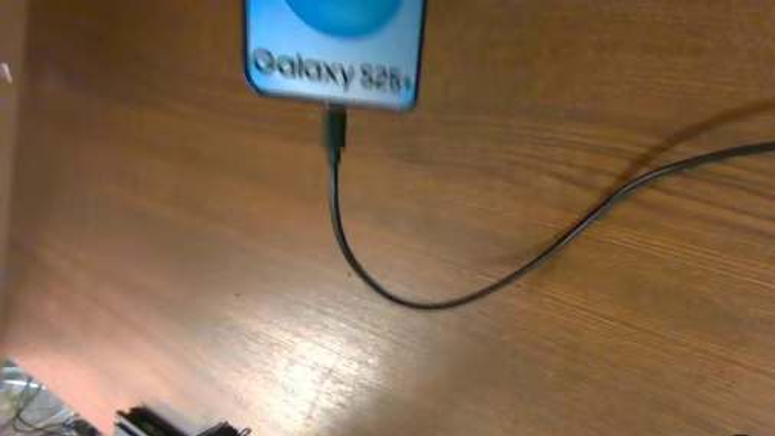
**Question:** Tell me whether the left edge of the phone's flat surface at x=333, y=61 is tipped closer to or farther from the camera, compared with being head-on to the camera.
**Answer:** Closer to the camera

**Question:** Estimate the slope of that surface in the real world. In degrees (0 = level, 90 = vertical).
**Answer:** 57 degrees

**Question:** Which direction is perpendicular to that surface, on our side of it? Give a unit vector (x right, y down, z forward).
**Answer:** [0.26, 0.22, -0.94]

